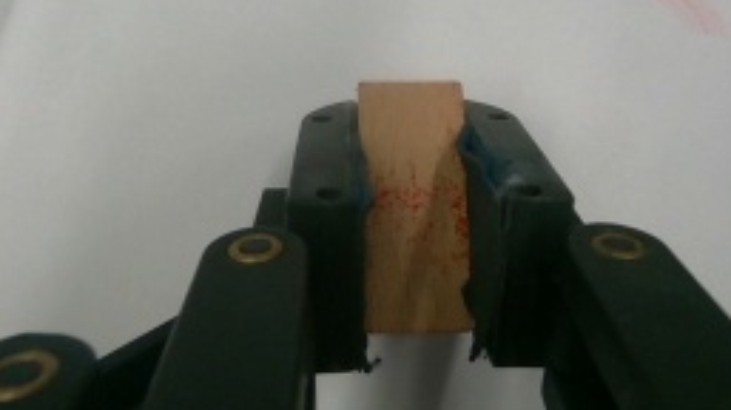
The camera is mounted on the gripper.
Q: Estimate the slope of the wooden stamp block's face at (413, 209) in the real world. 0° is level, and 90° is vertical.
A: 1 degree
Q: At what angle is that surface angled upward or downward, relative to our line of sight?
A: 6 degrees up
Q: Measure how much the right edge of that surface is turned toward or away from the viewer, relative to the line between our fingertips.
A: 0 degrees
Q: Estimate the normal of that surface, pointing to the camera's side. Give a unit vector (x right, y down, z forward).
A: [-0.02, -0.11, -0.99]
